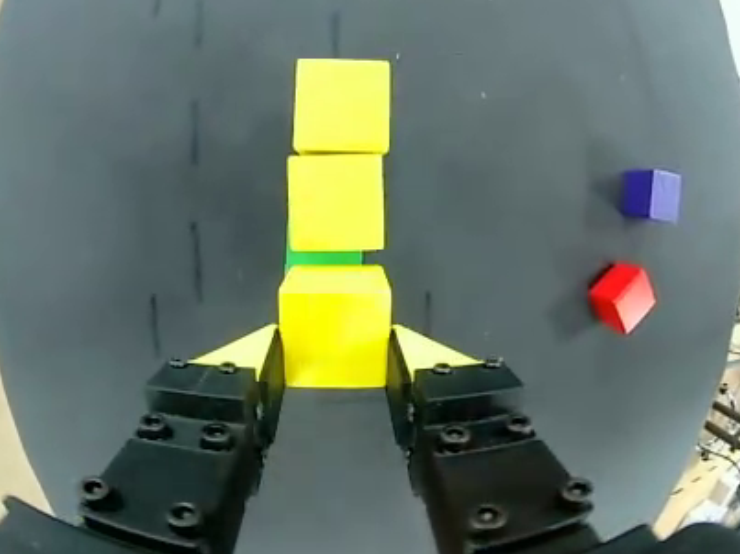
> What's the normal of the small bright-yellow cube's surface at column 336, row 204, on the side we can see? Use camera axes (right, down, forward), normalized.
x=0.08, y=0.21, z=-0.97
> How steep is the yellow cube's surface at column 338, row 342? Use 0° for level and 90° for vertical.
11 deg.
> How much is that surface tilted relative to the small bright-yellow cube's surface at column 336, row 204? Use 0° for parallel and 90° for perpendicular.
11 deg.
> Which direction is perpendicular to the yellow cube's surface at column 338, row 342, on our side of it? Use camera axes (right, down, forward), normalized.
x=0.05, y=0.02, z=-1.00
